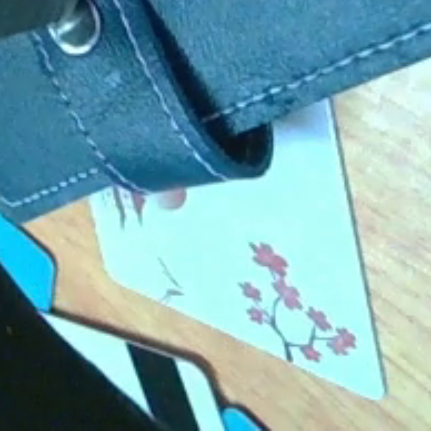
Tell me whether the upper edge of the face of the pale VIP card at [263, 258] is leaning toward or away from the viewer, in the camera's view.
Toward.
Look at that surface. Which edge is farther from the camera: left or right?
Left.
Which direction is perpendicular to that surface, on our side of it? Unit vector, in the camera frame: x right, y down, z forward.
x=-0.59, y=0.47, z=-0.66
